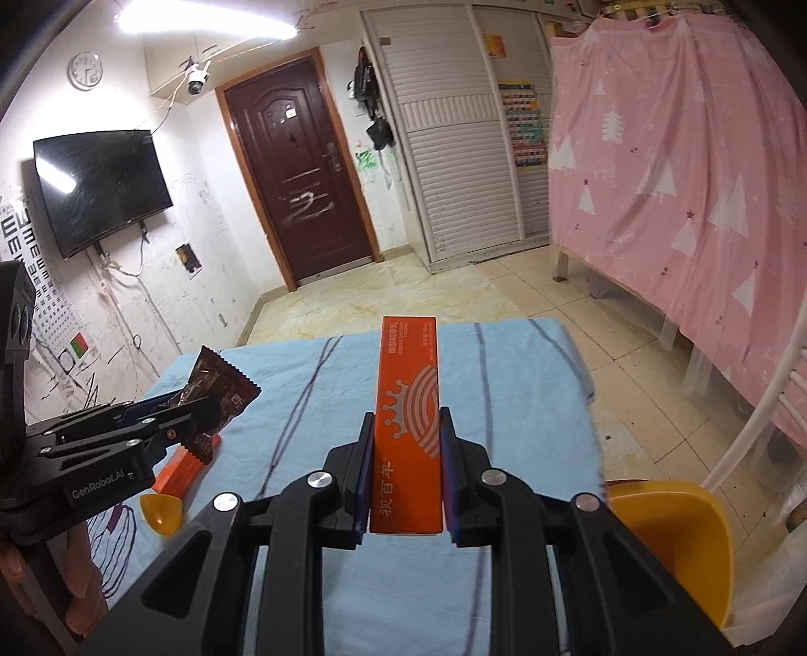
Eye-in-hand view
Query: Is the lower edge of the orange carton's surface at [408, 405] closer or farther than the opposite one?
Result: Closer
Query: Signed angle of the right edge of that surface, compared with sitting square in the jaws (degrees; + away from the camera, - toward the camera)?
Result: 0
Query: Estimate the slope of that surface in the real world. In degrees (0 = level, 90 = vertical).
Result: 23 degrees
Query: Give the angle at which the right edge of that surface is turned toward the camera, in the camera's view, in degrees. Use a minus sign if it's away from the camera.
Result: 0
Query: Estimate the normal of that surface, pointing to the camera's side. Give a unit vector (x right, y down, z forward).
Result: [-0.01, -0.61, -0.79]
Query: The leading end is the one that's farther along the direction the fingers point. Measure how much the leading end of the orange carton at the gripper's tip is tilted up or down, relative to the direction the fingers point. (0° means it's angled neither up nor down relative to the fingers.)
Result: Up by 41 degrees
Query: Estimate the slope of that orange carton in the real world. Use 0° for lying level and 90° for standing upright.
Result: 19 degrees
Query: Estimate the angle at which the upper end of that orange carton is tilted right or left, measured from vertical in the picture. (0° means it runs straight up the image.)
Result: Right by 1 degree
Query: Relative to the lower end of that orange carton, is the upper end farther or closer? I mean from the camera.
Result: Farther
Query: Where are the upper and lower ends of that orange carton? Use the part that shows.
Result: [407, 317] and [404, 534]
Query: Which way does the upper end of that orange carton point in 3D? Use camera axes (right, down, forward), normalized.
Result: [0.02, -0.80, 0.60]
